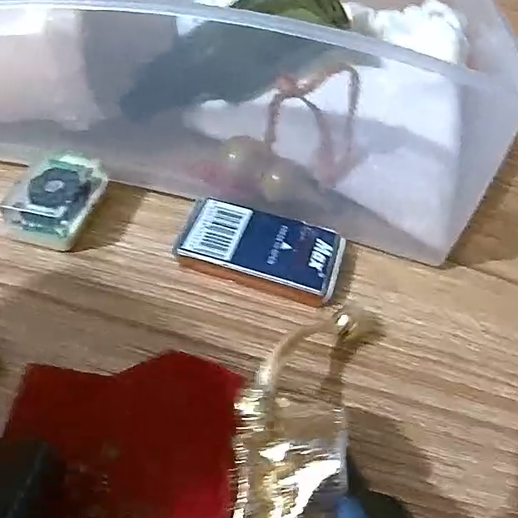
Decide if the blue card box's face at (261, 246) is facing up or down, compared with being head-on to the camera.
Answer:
up
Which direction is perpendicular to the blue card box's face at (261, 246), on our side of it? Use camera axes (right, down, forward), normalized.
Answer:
(0.10, -0.64, -0.76)
